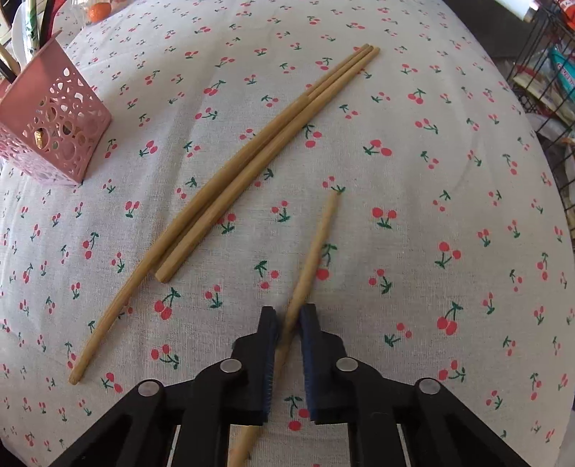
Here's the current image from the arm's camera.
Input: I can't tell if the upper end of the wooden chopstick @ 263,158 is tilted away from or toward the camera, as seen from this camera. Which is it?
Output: away
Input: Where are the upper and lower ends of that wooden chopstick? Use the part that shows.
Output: 380,50 and 159,281
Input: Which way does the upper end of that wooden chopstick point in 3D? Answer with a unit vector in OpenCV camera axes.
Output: x=0.62, y=-0.76, z=0.19
